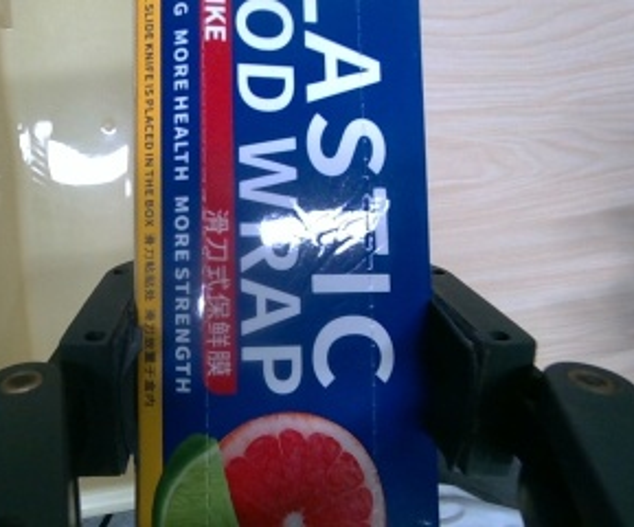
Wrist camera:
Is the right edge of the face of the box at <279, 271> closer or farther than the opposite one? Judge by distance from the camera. farther
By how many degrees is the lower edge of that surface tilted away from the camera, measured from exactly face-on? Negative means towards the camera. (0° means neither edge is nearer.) -4
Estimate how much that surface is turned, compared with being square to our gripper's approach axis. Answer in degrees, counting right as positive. 5
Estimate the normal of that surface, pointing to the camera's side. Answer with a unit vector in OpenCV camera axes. [0.27, -0.08, -0.96]
